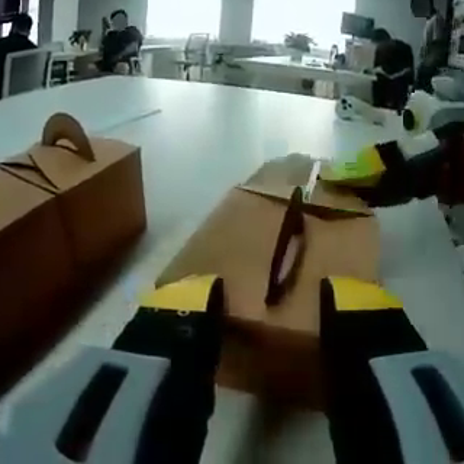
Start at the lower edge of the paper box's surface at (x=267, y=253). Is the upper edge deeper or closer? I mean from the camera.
deeper
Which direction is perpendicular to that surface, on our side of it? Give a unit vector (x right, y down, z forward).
[0.02, -0.79, -0.61]
